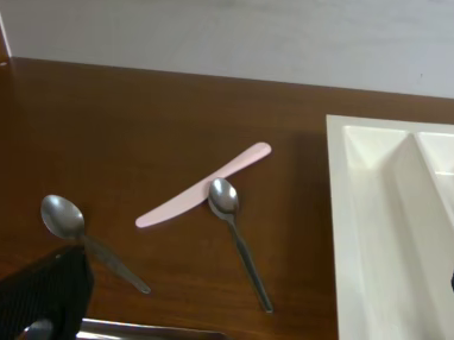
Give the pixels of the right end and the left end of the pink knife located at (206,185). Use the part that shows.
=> (267,143) and (139,230)
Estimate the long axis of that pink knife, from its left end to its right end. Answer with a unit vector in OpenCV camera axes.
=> (0.68, -0.46, 0.58)
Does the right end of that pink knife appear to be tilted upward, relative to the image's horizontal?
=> yep
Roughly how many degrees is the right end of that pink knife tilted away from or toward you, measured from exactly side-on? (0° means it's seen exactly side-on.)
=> 33 degrees away
